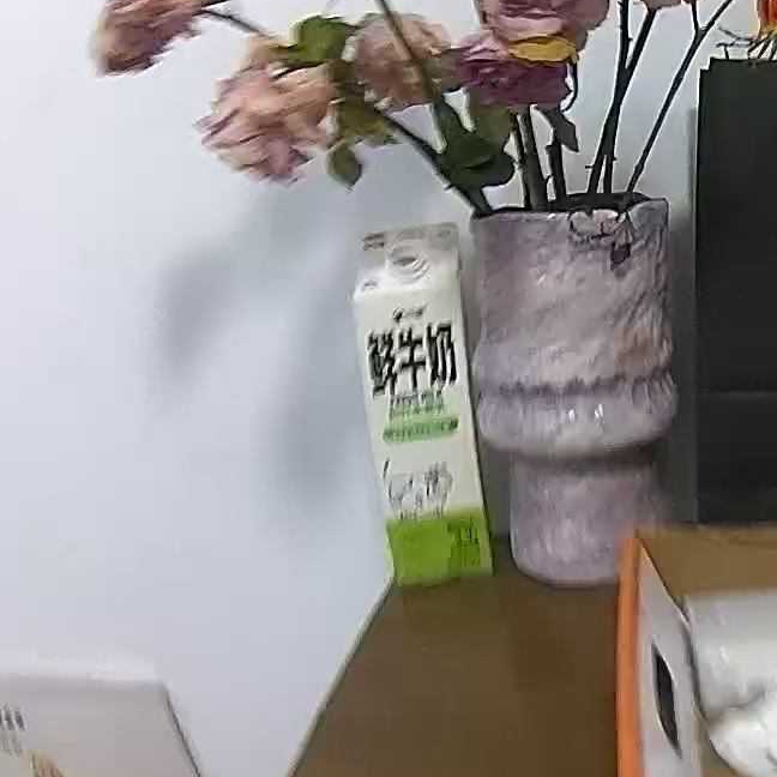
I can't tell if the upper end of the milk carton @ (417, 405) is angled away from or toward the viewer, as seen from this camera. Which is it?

toward

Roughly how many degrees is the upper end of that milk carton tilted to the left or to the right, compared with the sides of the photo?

6° left

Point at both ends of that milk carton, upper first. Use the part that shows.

(405, 228) and (443, 581)

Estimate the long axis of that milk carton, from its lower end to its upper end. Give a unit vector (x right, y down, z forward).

x=-0.13, y=-0.97, z=-0.21

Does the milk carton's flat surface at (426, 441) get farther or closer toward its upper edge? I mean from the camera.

closer

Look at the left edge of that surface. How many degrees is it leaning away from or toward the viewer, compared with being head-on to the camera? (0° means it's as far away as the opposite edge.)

4° away

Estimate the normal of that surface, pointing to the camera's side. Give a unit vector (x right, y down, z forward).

x=-0.11, y=0.24, z=-0.96

